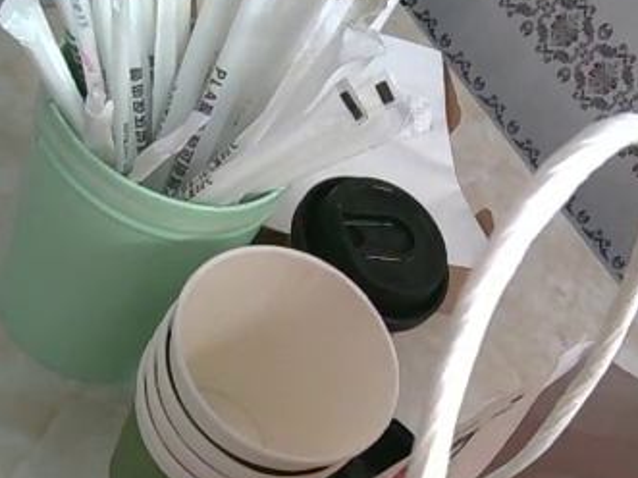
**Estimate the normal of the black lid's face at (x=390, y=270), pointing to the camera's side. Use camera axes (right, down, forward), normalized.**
(0.45, -0.56, -0.70)

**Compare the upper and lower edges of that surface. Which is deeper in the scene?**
upper

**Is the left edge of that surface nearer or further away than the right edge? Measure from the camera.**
nearer

